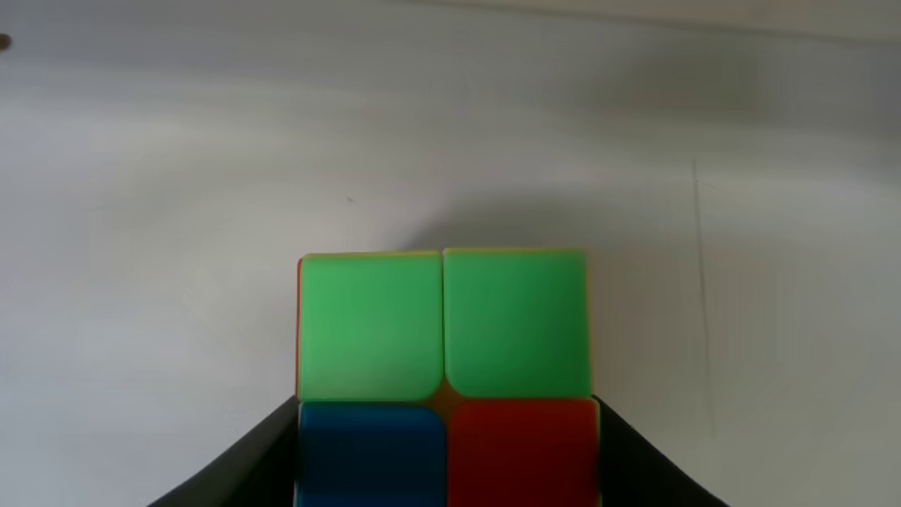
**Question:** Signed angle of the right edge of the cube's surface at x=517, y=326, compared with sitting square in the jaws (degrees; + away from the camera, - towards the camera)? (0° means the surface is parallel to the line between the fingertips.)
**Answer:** 0

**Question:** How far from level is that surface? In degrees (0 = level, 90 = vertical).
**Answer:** 9 deg

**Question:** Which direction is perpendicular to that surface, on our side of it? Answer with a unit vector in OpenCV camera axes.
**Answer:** (0.01, -0.17, -0.99)

